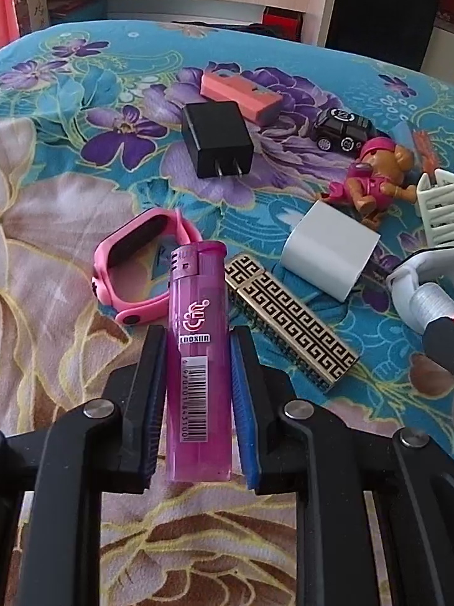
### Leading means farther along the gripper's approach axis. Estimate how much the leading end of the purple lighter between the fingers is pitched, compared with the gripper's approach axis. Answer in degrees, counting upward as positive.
42

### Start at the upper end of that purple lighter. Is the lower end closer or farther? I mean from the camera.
Closer.

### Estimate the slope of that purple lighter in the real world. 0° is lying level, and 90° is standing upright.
7 degrees.

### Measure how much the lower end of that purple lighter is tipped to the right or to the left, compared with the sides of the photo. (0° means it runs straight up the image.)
Right by 2 degrees.

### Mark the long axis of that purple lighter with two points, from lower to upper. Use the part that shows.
(202,481) and (194,241)

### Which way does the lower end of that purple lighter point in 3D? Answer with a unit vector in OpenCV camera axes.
(0.07, 0.92, -0.38)

